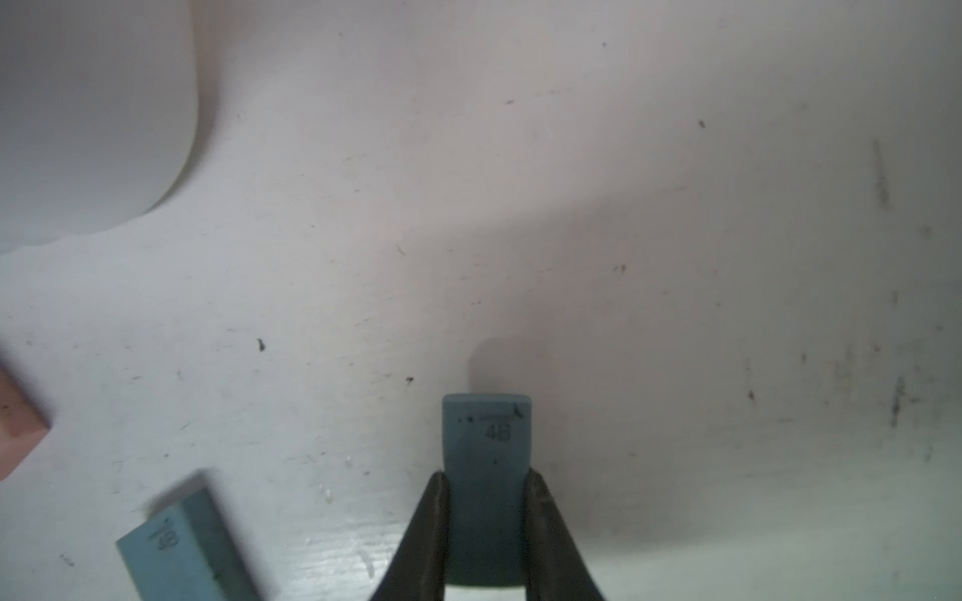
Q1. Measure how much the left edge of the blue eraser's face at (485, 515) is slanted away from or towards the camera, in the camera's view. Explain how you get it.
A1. Normal (right, down, forward): x=-0.06, y=-0.16, z=-0.99
Result: 3° away from the camera

